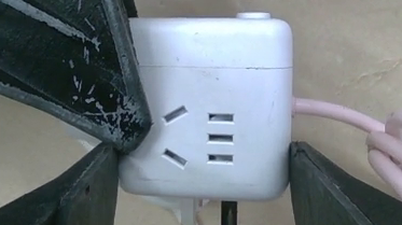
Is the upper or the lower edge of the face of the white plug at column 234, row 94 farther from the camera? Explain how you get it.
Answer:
Normal (right, down, forward): (-0.07, 0.18, -0.98)
Result: Lower.
